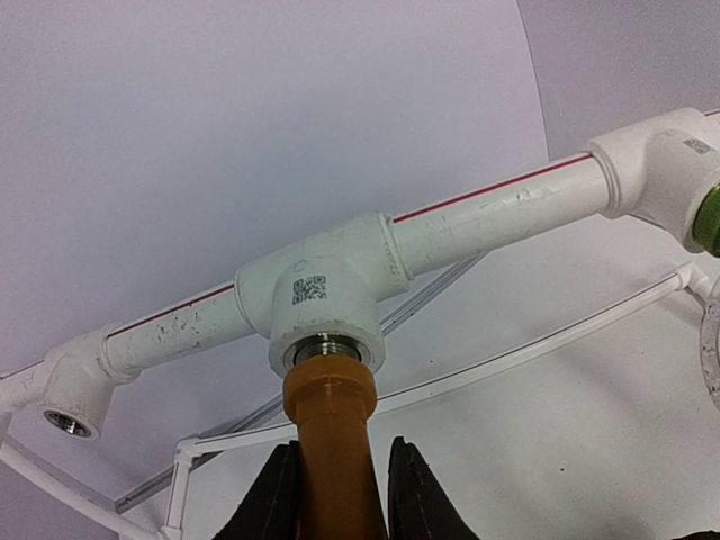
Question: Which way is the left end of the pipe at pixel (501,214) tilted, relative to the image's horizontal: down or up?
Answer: Down.

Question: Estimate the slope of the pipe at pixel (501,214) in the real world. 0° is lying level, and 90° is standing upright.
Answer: 1°.

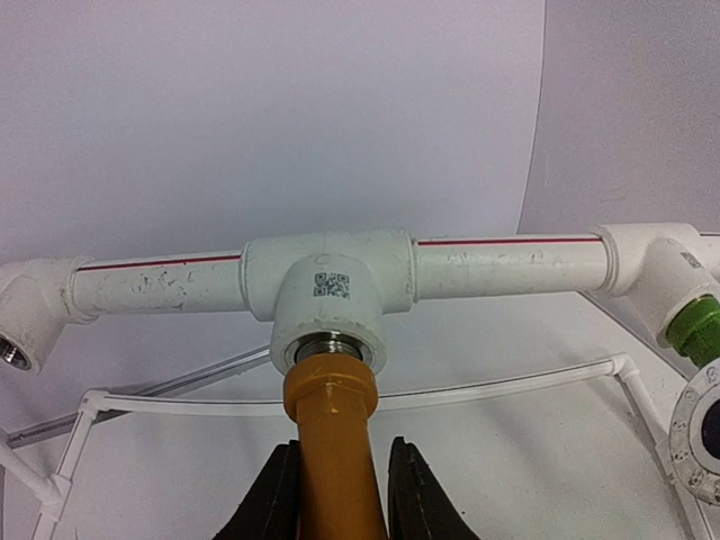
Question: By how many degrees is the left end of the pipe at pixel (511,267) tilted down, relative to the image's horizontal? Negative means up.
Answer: 3

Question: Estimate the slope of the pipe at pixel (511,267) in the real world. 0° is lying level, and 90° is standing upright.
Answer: 1°.

